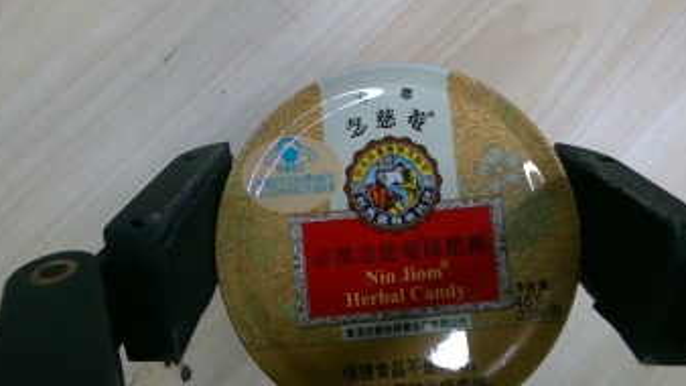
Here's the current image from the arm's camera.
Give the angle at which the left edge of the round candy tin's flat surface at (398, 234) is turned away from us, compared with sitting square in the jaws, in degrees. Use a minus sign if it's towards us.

0

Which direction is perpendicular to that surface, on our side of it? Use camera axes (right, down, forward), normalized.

(-0.03, 0.04, -1.00)

